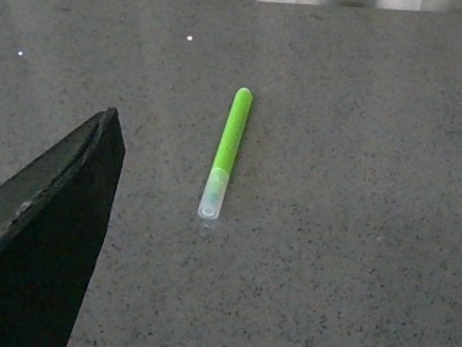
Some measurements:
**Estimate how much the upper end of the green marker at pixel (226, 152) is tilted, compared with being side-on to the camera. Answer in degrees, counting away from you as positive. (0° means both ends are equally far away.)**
40

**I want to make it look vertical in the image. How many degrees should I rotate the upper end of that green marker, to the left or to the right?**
turn it left by 17°

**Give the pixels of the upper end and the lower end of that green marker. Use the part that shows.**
(246, 88) and (206, 219)

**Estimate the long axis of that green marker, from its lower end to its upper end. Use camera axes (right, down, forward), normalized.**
[0.21, -0.76, 0.62]

